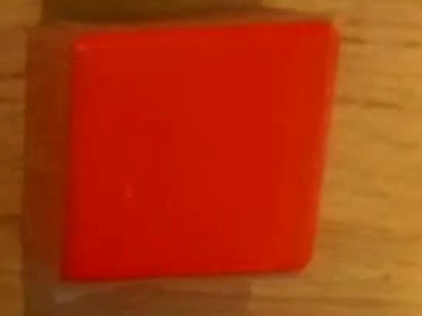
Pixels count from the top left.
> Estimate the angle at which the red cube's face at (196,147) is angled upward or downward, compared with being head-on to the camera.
9° down
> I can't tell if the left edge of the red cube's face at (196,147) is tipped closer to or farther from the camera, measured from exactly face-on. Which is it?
closer
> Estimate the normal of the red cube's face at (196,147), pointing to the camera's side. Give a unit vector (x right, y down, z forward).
(0.30, 0.16, -0.94)
